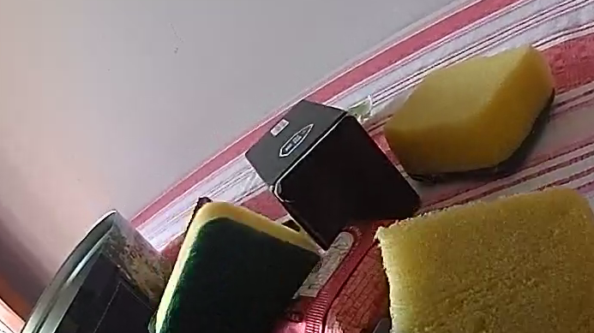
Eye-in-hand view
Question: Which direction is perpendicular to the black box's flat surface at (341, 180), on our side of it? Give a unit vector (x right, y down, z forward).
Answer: [0.20, 0.16, -0.97]

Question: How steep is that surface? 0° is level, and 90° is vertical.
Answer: 88°

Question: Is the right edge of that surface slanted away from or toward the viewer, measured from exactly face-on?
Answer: away from the viewer

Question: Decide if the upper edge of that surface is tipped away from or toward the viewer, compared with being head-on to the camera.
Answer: toward the viewer

